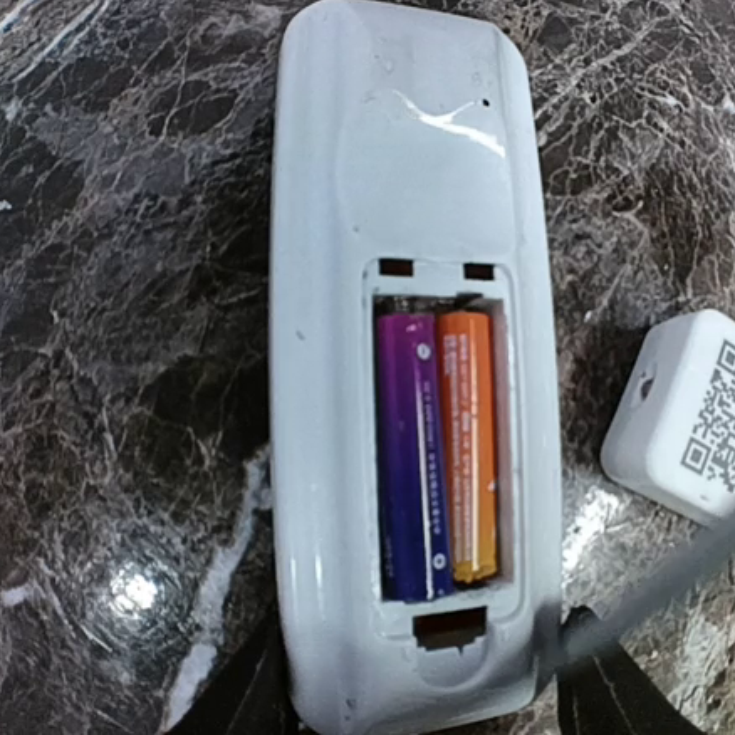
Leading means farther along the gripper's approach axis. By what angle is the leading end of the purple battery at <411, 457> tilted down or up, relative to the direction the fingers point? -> up by 57 deg
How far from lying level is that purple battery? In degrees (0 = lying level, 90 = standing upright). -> 1 deg
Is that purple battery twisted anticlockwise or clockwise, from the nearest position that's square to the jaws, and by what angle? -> anticlockwise by 2 deg
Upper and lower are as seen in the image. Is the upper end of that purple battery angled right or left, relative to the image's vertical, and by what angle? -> left by 2 deg
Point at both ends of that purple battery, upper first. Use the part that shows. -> <405, 314> and <417, 601>
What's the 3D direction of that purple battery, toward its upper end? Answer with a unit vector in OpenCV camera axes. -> x=-0.03, y=-0.99, z=0.10
